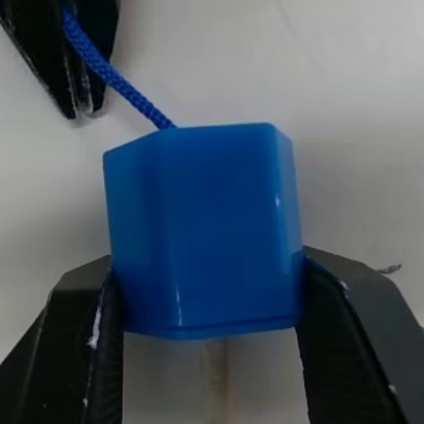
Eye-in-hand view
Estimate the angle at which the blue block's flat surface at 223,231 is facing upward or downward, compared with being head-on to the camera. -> 3° upward
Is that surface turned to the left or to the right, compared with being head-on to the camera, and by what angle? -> 12° to the right
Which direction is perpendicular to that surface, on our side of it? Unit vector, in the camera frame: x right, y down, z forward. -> x=0.19, y=-0.09, z=-0.98
